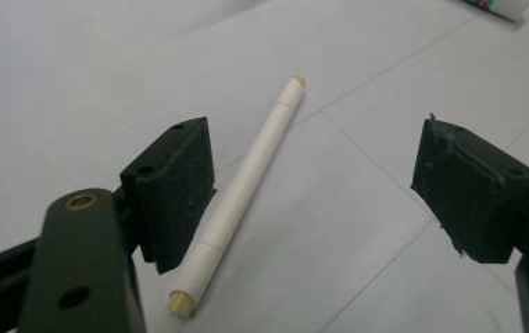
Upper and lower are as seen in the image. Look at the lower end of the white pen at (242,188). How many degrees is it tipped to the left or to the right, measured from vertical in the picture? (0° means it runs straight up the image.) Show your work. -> Ends: lower (176,314); upper (301,76)
Result: 28 degrees left
